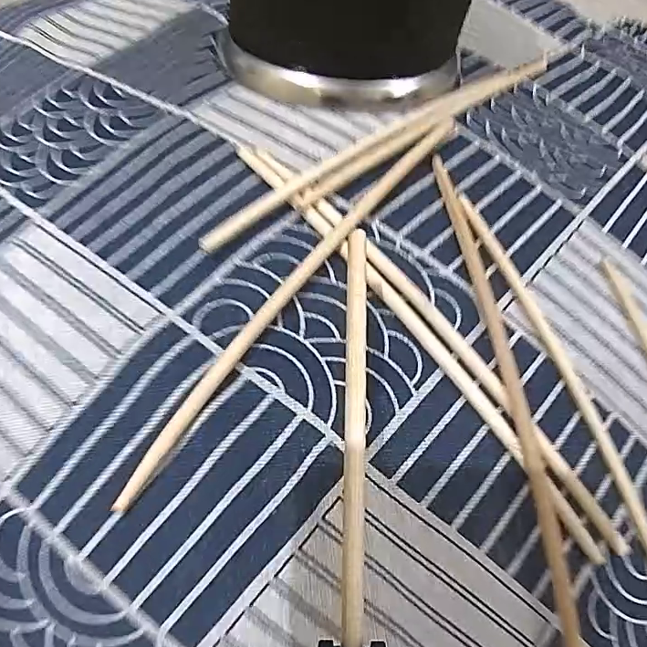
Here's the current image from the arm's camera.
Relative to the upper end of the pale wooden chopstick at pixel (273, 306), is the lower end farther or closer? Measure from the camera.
closer
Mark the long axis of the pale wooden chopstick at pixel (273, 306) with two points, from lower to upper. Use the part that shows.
(114, 511) and (451, 122)
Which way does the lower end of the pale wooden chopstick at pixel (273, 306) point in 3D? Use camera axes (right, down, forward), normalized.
(-0.54, 0.68, -0.49)
